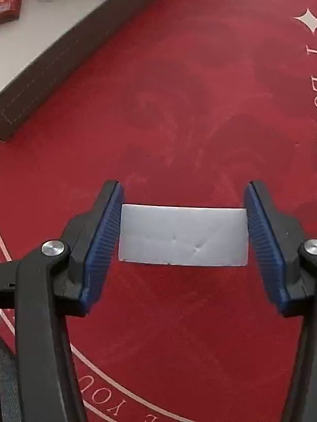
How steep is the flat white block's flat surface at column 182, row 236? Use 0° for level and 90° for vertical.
7 deg.
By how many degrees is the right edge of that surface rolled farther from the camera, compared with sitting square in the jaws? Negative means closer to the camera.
0
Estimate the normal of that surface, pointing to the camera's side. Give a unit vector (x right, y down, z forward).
(-0.07, -0.05, -1.00)
